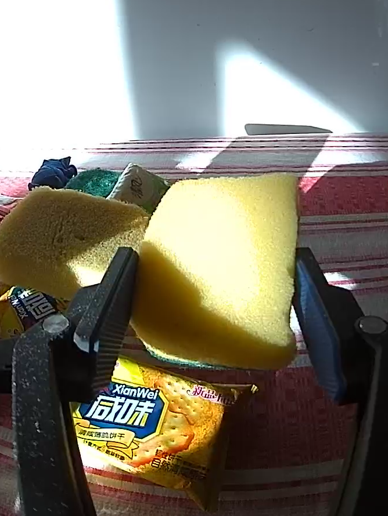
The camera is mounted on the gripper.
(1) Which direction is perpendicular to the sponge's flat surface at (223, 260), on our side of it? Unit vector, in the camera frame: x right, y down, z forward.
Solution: x=-0.18, y=-0.51, z=-0.84
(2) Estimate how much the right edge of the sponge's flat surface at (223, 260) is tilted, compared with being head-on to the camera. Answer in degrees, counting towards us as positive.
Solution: 7
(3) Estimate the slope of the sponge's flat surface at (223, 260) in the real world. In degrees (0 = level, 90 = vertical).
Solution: 15°
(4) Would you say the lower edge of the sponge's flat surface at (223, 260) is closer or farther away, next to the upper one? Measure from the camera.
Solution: closer
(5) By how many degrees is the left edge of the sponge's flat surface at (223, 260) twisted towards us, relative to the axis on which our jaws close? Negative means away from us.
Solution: -8
